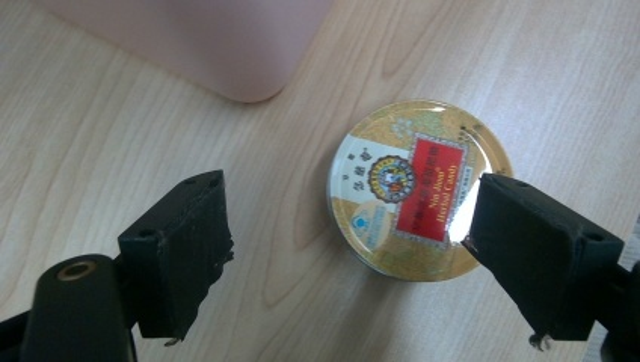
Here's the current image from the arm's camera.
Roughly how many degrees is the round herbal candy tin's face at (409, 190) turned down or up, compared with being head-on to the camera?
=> up by 7 degrees
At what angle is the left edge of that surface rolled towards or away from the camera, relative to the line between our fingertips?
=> away by 2 degrees
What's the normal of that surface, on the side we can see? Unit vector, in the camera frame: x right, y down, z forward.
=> x=-0.03, y=-0.15, z=-0.99
